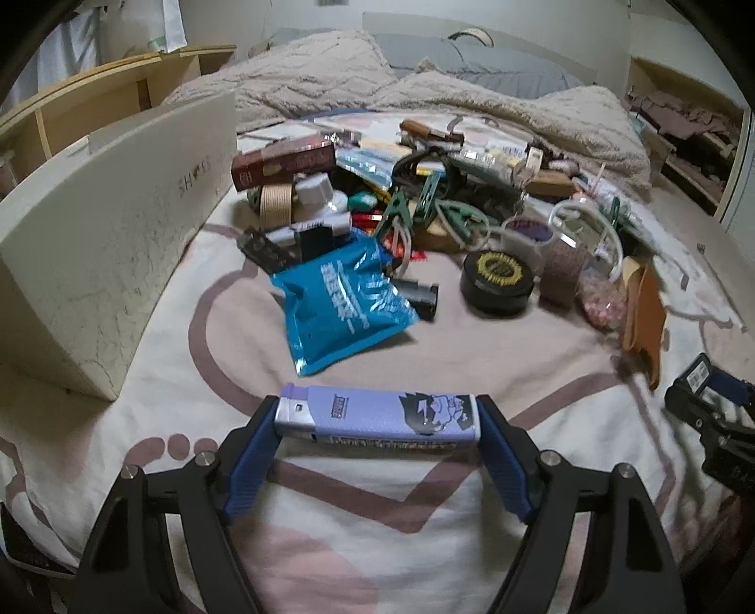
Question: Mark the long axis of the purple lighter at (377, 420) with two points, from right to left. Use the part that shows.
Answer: (479, 426) and (276, 405)

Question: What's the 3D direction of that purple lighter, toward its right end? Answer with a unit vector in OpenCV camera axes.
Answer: (0.99, 0.09, -0.07)

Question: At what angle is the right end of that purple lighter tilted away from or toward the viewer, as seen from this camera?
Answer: toward by 2 deg

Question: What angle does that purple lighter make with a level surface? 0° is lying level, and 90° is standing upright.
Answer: 0 deg

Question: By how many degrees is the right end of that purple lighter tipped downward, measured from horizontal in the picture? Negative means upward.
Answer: 6

